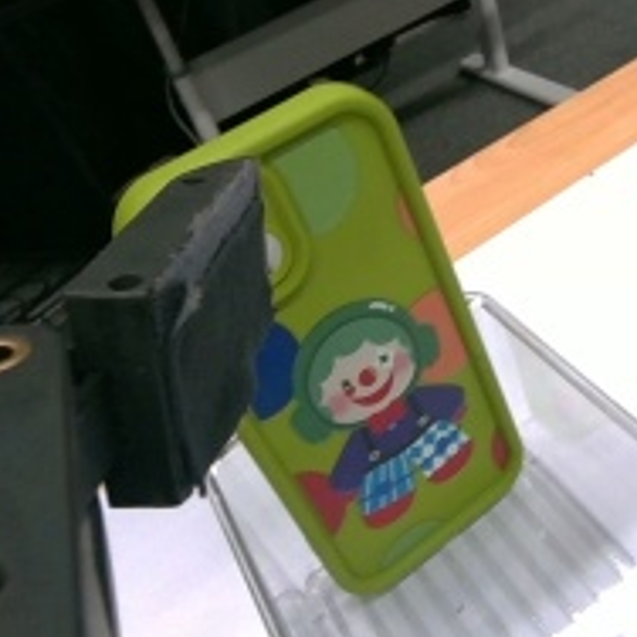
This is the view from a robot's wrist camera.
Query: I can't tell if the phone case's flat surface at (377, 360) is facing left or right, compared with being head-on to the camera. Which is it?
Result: right
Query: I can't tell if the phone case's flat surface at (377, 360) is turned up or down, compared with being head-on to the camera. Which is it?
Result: down
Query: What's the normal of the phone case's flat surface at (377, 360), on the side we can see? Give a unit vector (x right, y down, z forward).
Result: x=0.36, y=0.37, z=-0.86
